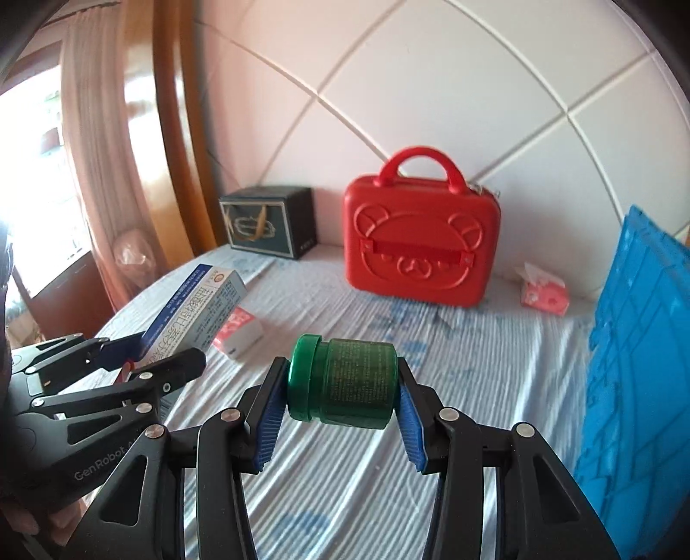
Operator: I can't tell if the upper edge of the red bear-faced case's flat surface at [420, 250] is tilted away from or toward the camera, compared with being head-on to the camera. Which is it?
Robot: toward
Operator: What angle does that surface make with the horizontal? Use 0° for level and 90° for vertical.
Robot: 87 degrees
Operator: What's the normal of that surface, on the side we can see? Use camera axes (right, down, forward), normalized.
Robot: x=-0.34, y=0.49, z=-0.80
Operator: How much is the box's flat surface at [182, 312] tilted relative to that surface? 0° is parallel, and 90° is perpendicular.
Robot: 73 degrees
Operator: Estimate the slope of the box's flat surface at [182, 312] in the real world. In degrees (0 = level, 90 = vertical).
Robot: 14 degrees
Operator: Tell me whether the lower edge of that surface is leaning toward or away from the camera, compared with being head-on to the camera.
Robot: toward
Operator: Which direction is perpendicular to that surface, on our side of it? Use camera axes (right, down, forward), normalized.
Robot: x=-0.06, y=-0.67, z=-0.74
